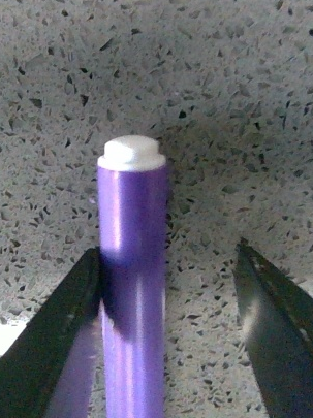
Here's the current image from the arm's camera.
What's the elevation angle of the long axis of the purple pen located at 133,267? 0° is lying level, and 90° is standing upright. 5 deg
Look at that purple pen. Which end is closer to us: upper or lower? upper
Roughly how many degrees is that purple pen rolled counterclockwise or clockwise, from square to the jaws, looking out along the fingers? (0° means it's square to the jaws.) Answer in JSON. {"direction": "counterclockwise", "degrees": 2}
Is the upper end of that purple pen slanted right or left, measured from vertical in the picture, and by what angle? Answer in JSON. {"direction": "none", "degrees": 0}
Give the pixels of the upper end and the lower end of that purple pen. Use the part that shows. 133,135 and 132,417
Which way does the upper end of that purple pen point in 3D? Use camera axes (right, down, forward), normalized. [0.02, -0.93, -0.35]
